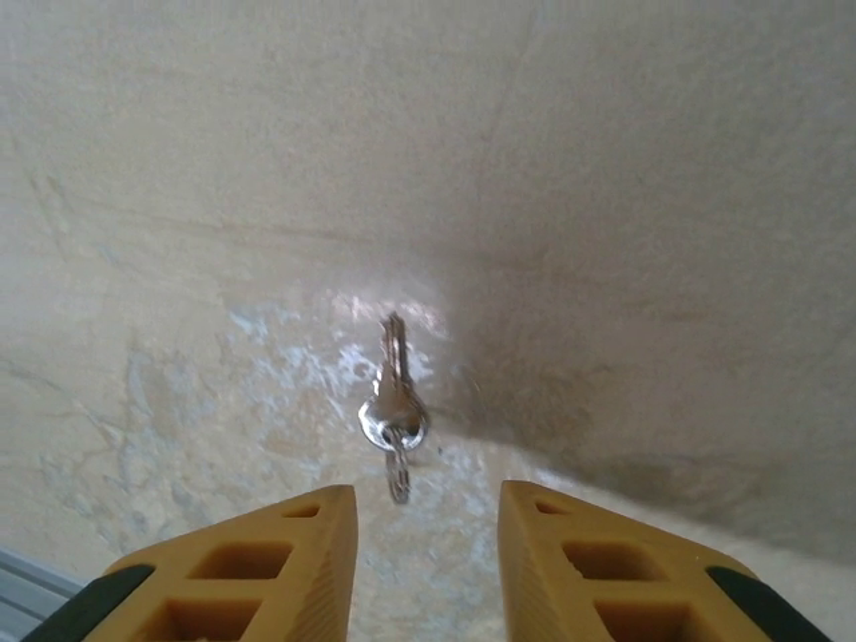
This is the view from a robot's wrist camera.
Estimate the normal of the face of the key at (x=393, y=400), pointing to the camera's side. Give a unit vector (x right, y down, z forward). [-0.38, 0.38, -0.84]
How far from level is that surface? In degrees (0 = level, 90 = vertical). 1 degree
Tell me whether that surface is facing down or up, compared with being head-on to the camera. down
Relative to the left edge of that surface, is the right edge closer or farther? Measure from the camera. closer
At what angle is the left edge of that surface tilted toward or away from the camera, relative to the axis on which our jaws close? 22 degrees away from the camera
